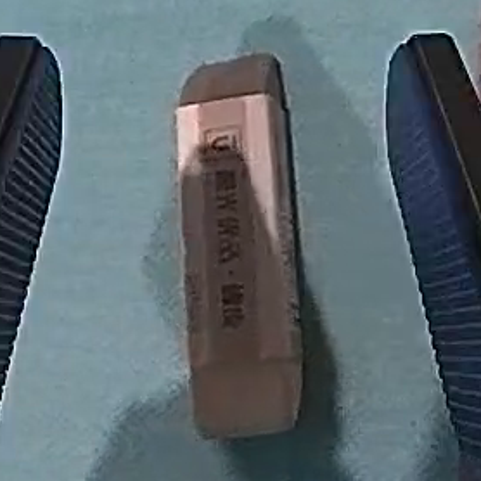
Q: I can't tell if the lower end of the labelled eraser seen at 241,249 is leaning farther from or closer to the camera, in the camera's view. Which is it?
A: closer
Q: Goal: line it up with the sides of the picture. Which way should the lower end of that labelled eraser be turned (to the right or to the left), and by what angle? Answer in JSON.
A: {"turn": "left", "degrees": 4}
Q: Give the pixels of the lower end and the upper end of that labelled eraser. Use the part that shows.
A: 253,441 and 229,55
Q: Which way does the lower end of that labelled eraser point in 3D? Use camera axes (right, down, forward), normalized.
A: [0.06, 0.97, -0.23]
